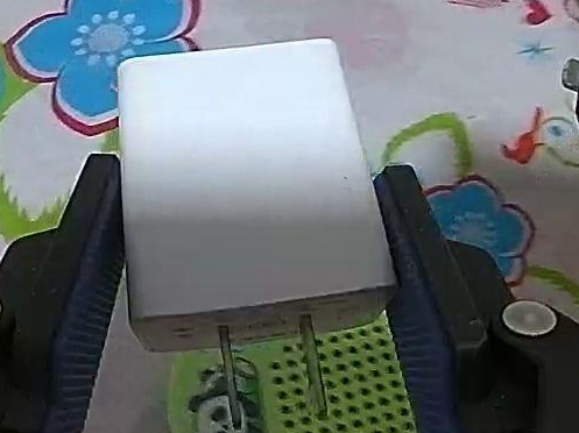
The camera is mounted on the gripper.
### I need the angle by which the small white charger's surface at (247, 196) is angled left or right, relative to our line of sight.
0 degrees

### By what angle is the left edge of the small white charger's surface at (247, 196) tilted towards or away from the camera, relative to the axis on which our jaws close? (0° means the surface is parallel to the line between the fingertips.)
1 degree away from the camera

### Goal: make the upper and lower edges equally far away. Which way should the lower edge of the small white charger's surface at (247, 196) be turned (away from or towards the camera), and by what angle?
Turn it 23 degrees away from the camera

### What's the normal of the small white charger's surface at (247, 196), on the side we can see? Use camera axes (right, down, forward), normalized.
(0.05, -0.37, -0.93)

